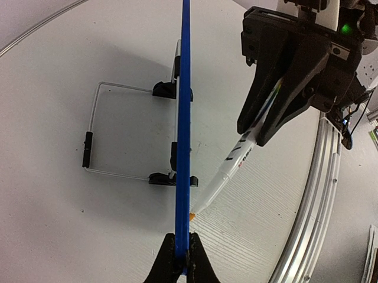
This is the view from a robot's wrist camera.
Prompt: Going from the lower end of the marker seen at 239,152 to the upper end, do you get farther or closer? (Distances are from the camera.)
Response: Farther

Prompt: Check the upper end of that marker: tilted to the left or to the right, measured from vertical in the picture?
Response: Right

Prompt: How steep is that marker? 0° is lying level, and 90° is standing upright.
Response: 17 deg

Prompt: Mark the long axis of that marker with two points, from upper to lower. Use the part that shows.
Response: 283,79 and 190,220

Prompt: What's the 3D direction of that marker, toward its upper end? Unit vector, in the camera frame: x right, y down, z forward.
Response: (0.59, -0.79, 0.18)

